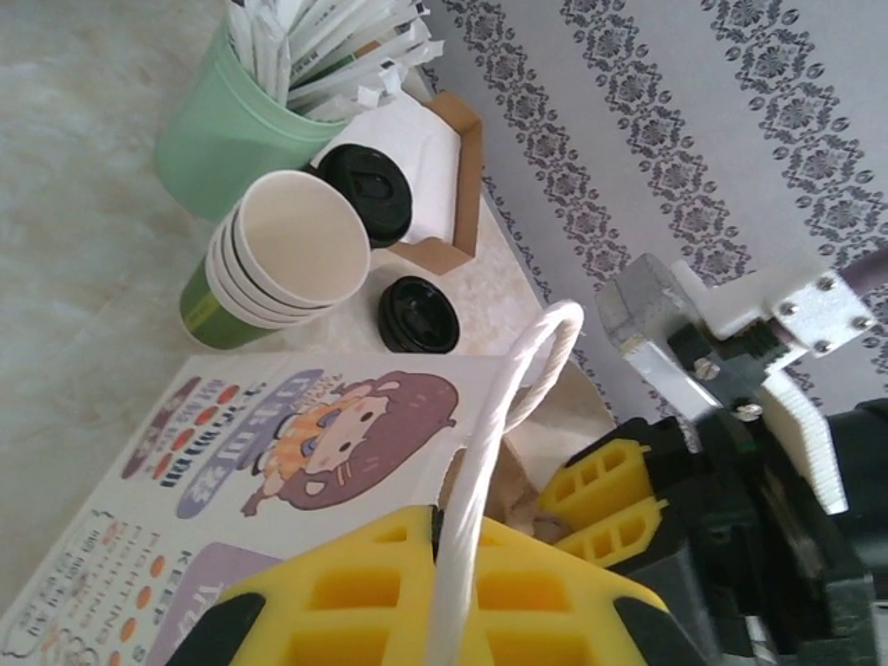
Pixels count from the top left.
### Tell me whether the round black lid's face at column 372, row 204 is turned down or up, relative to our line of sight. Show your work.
Normal (right, down, forward): x=0.66, y=-0.27, z=-0.70
Result: up

